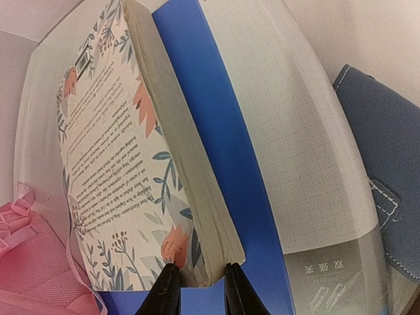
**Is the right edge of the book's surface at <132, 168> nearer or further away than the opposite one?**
Nearer

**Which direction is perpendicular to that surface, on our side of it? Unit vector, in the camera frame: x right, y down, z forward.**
x=-0.55, y=-0.01, z=-0.84

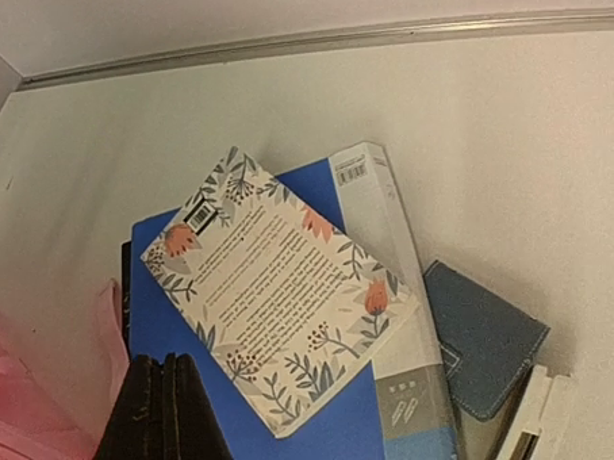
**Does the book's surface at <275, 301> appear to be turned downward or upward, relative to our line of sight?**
Up

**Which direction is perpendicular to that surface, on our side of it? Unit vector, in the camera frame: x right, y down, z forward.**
x=-0.35, y=-0.33, z=-0.88

